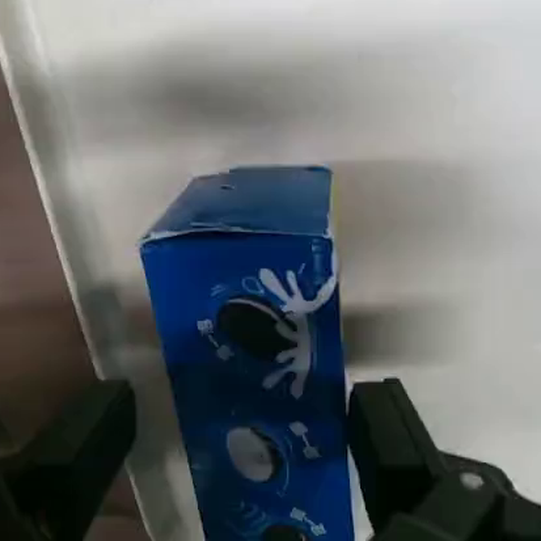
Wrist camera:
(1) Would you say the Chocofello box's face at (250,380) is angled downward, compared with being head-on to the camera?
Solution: yep
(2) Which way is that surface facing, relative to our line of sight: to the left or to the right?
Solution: left
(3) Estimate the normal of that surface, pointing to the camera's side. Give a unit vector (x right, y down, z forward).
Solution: [-0.14, 0.44, -0.89]
